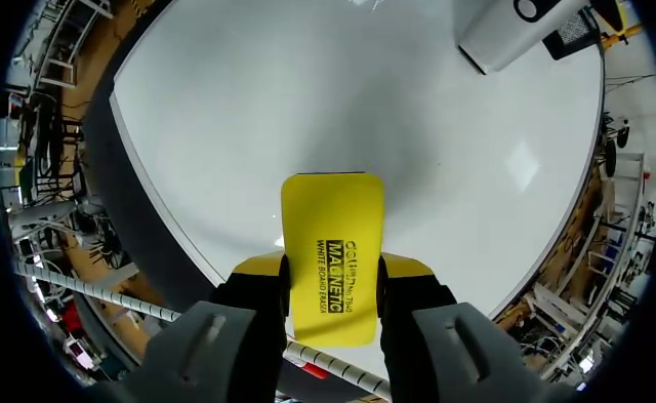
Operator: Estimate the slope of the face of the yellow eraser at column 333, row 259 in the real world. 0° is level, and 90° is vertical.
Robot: 2°.
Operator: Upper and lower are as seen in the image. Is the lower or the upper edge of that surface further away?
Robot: Lower.
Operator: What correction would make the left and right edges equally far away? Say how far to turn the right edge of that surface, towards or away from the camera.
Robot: Turn it away from the camera by 3°.
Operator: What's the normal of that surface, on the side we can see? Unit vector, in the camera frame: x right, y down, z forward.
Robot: [-0.07, 0.17, -0.98]
